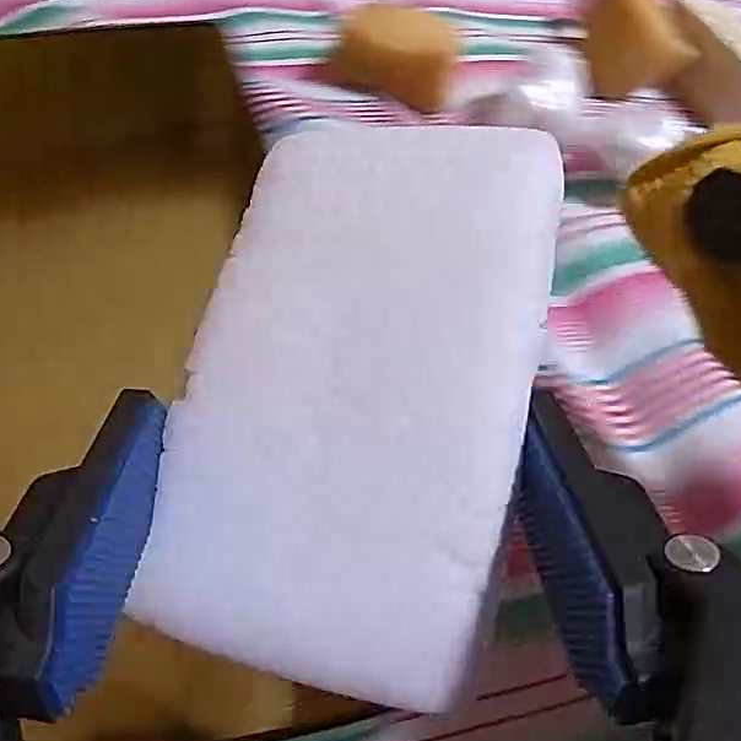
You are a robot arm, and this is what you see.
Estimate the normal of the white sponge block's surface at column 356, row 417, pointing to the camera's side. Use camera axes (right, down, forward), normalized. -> x=-0.16, y=-0.39, z=-0.91
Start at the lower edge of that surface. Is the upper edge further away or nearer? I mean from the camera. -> further away
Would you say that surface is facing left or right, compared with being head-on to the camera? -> left
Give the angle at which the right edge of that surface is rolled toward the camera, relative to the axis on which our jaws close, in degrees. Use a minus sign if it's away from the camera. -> 12
